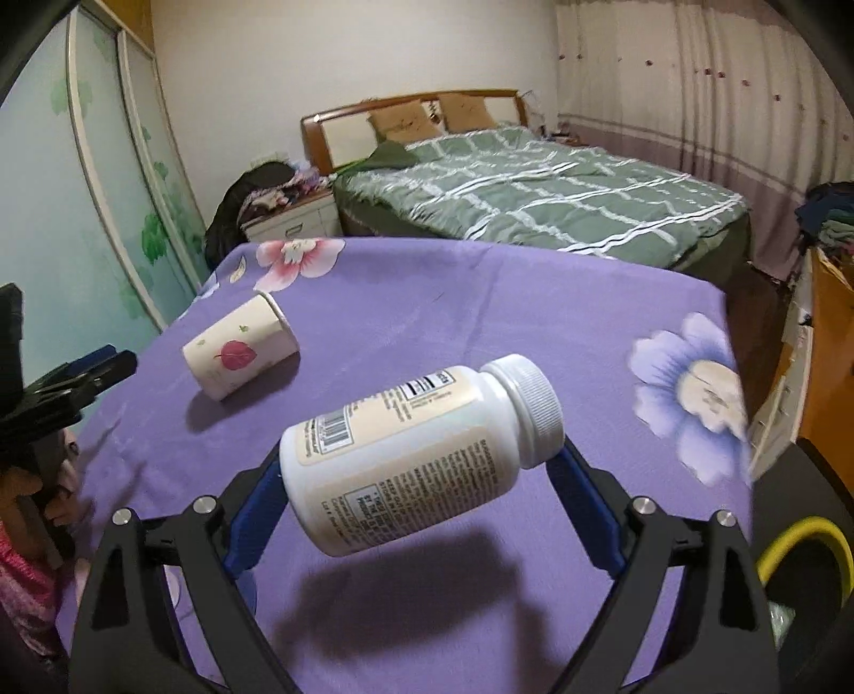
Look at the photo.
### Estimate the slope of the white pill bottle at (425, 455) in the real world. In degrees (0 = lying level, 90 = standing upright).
1 degree.

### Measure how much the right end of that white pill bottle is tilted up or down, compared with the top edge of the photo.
Up by 23 degrees.

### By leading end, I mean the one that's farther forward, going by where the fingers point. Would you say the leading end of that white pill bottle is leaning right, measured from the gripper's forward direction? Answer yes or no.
Yes.

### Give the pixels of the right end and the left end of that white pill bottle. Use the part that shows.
(555, 392) and (291, 506)

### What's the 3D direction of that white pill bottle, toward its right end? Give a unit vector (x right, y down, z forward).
x=0.91, y=-0.35, z=0.21

